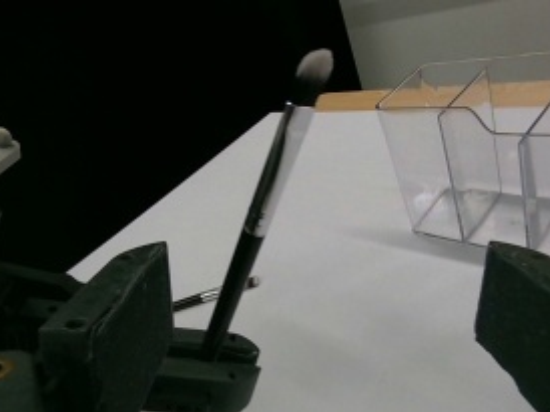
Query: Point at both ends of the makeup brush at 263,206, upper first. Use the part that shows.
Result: 323,48 and 205,359
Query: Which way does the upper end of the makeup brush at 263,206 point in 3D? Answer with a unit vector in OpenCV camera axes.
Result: [0.32, -0.81, -0.50]
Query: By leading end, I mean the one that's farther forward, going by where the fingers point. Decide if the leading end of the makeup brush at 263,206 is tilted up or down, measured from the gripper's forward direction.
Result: Down.
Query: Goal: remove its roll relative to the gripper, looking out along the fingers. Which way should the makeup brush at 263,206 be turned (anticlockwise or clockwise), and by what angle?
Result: Turn it anticlockwise by 20°.
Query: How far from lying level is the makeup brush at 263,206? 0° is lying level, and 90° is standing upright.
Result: 49°.
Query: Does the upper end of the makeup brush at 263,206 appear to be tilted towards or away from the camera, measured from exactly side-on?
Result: Towards the camera.
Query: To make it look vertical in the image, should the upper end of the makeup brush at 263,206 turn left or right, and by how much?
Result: Turn it left by 21°.
